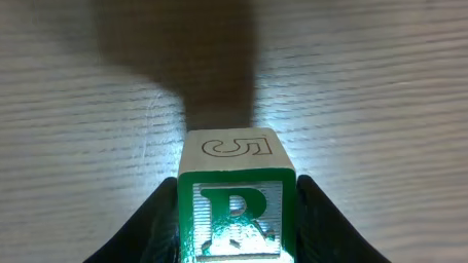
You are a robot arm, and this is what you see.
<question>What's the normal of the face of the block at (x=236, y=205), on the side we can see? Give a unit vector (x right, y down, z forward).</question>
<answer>(0.07, 0.24, -0.97)</answer>
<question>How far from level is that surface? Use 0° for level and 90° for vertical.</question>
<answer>15°.</answer>
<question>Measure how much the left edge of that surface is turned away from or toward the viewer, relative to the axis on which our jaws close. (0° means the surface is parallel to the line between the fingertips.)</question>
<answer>4° toward.</answer>
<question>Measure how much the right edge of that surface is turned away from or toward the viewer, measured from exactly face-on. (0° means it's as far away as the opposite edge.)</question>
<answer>5° away.</answer>
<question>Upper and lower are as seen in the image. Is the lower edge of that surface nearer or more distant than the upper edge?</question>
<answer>More distant.</answer>
